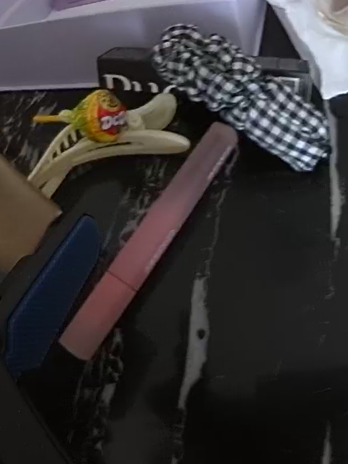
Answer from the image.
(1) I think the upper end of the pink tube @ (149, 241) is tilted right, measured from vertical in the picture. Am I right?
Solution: yes
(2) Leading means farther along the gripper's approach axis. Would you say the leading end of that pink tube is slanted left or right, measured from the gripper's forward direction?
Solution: right
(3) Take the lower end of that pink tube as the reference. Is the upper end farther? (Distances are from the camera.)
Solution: yes
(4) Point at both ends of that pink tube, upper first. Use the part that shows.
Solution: (230, 127) and (70, 353)
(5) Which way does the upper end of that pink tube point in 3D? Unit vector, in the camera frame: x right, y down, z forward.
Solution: (0.55, -0.81, 0.20)
